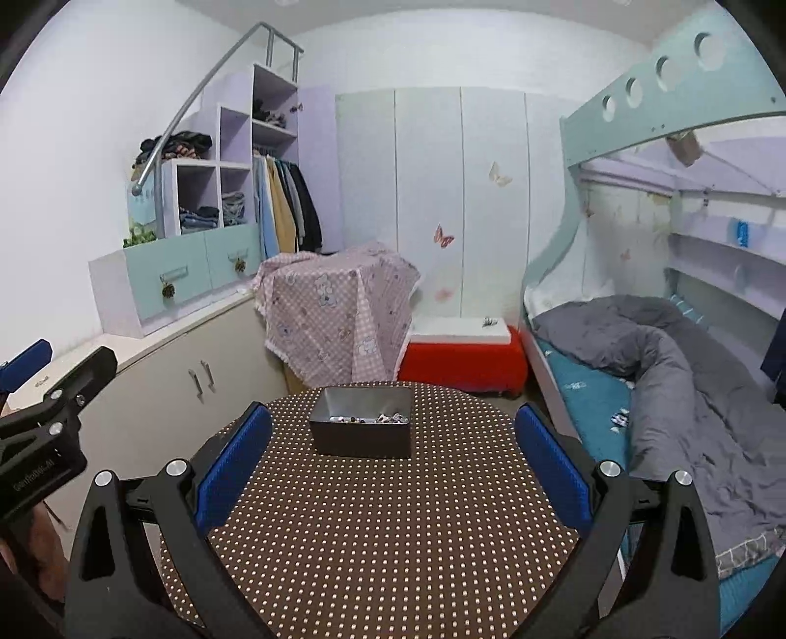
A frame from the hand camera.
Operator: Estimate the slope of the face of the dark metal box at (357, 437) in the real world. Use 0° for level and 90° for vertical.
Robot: 89 degrees
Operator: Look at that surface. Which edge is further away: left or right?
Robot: left
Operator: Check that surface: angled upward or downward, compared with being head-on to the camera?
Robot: down
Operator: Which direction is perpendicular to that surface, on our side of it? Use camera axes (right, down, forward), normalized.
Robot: [-0.09, 0.33, -0.94]
